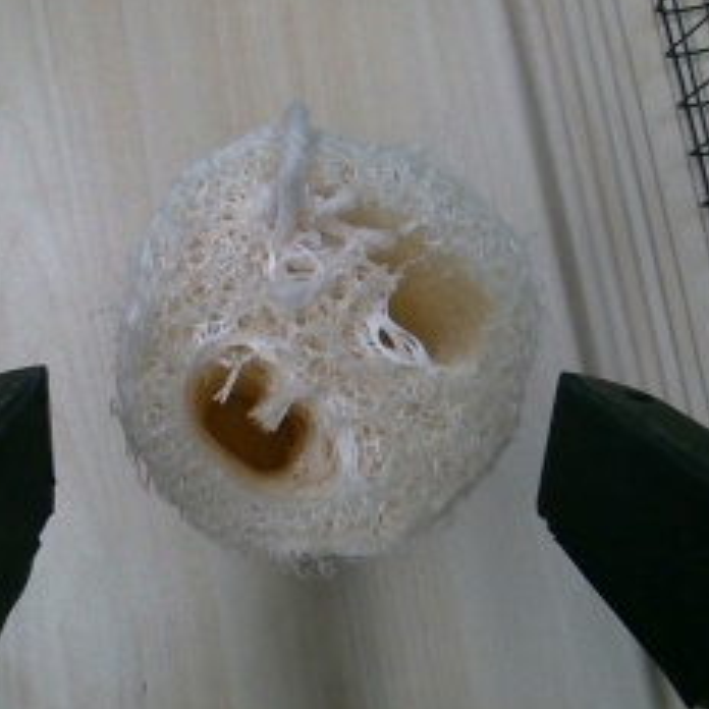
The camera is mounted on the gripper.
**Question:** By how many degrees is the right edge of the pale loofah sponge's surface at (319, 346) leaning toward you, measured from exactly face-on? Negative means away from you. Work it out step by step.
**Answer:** Normal (right, down, forward): x=0.19, y=0.05, z=-0.98
Result: -8

